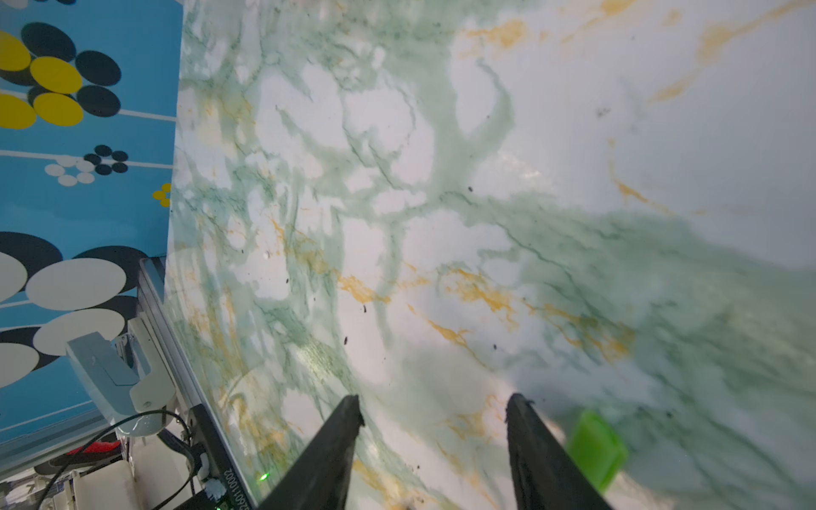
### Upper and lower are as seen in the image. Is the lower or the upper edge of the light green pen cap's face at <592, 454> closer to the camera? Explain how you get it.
Normal (right, down, forward): x=-0.69, y=0.07, z=-0.72
Result: The upper edge

